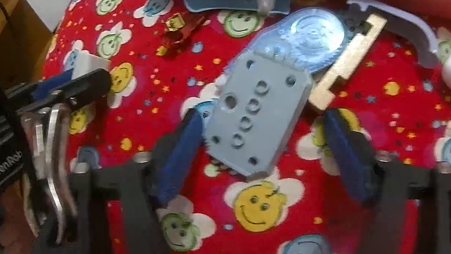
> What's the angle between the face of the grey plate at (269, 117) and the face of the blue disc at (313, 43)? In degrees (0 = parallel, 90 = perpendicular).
3°.
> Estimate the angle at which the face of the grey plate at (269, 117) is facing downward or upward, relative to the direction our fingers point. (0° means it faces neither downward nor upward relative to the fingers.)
Upward by 35°.
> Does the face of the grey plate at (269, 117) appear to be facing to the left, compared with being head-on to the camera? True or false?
True.
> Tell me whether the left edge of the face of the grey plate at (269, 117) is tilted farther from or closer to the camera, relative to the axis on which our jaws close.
Farther from the camera.
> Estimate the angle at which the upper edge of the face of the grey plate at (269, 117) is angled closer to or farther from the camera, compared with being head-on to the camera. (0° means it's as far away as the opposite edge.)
Farther from the camera by 4°.
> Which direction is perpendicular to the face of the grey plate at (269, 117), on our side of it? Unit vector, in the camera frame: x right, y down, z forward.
(-0.37, -0.04, -0.93)
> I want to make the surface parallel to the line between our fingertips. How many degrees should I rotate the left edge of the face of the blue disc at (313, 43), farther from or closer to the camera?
Turn it closer to the camera by 10°.
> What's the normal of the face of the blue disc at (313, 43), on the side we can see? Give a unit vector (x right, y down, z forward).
(-0.34, 0.01, -0.94)
